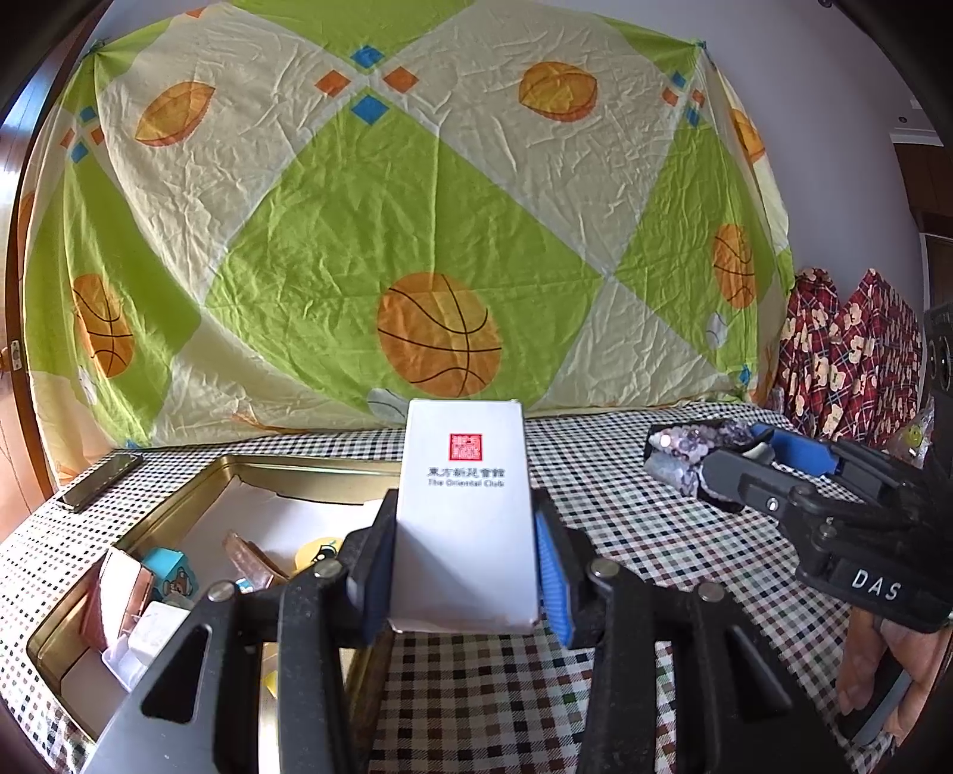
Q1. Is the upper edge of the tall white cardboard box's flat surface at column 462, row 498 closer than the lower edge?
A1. no

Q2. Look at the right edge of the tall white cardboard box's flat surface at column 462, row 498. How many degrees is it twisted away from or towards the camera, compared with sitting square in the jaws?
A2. 1° away

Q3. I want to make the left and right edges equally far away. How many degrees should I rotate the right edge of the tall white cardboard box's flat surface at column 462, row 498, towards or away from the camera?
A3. turn it 1° towards the camera

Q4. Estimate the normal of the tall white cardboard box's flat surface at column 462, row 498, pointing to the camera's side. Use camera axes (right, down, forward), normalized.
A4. (0.05, -0.65, -0.76)

